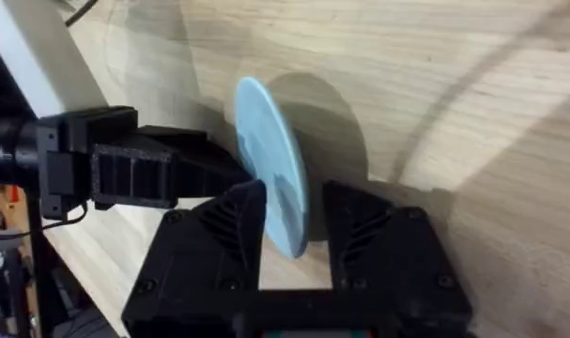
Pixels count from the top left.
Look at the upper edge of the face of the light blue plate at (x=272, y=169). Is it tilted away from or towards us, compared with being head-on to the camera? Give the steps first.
Normal (right, down, forward): x=-0.93, y=0.24, z=-0.29
Result: Towards us.
